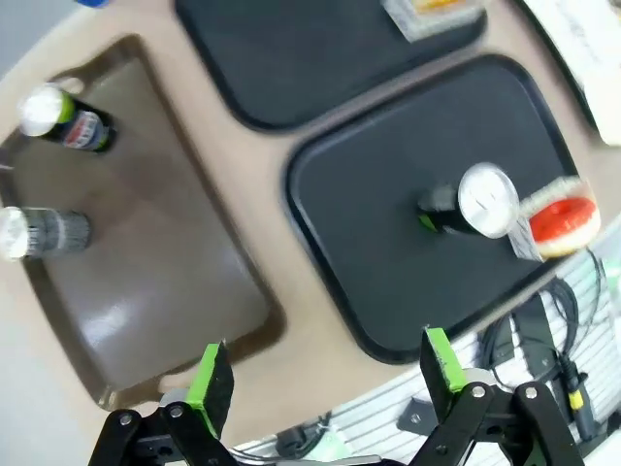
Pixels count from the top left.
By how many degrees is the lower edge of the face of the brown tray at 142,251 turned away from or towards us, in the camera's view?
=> 7° away.
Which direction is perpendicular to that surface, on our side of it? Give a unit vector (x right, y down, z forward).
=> (0.00, 0.06, -1.00)
